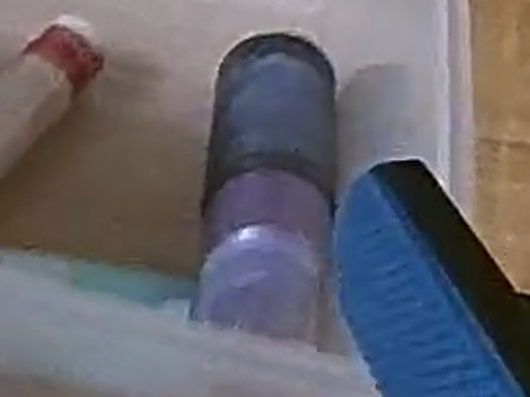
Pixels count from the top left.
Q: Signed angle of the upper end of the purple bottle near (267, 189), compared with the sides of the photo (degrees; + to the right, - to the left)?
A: 4
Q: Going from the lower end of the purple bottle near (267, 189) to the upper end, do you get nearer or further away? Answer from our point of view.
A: Further away
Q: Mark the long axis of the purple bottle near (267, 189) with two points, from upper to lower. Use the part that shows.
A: (276, 34) and (253, 343)
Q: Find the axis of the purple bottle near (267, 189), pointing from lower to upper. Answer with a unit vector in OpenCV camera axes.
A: [0.05, -0.77, 0.63]
